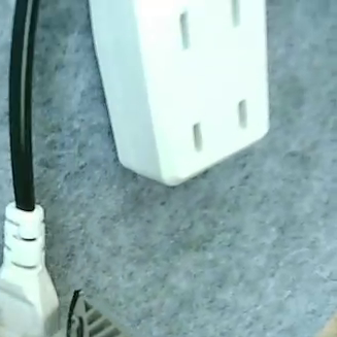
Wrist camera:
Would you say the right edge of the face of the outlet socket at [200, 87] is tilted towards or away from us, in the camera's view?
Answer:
away
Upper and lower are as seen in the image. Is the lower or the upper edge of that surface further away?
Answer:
lower
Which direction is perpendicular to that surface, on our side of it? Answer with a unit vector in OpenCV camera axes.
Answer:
(0.60, 0.26, -0.76)
